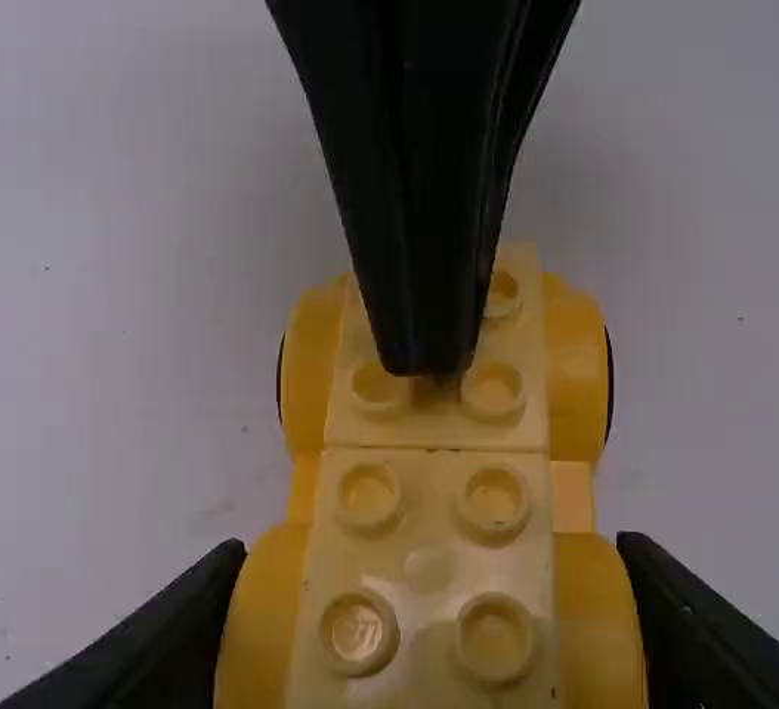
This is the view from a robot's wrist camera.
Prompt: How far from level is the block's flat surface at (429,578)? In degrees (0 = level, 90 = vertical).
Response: 1 degree

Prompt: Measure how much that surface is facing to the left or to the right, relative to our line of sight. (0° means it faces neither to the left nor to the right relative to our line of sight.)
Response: 2 degrees to the left

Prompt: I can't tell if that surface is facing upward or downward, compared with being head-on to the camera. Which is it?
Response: Upward

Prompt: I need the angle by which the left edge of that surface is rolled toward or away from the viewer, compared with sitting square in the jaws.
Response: 2 degrees away from the viewer

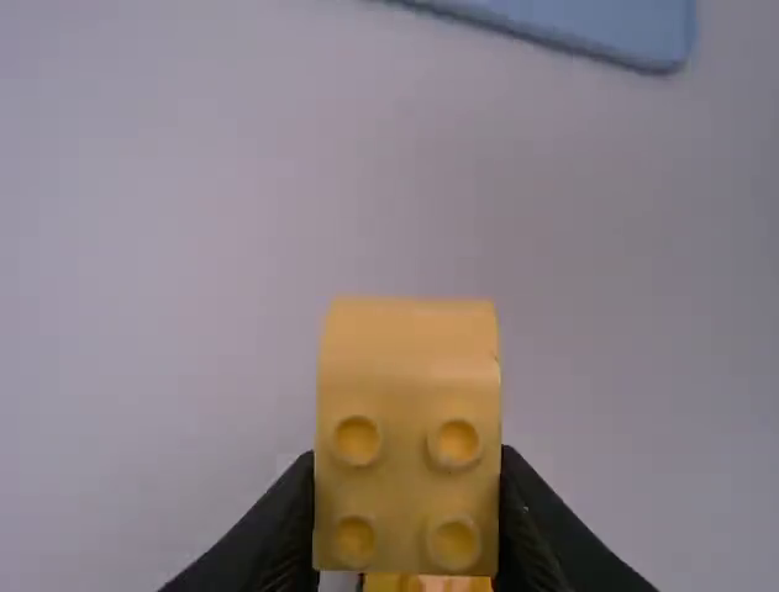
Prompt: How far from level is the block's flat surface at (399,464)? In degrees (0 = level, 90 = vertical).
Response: 24 degrees

